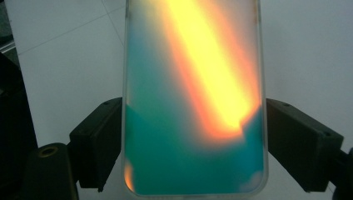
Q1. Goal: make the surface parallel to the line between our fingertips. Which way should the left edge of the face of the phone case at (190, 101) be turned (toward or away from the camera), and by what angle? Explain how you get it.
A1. Normal (right, down, forward): x=-0.01, y=-0.10, z=-0.99
Line between the fingertips: x=1.00, y=0.01, z=0.01
Result: turn it 1° toward the camera

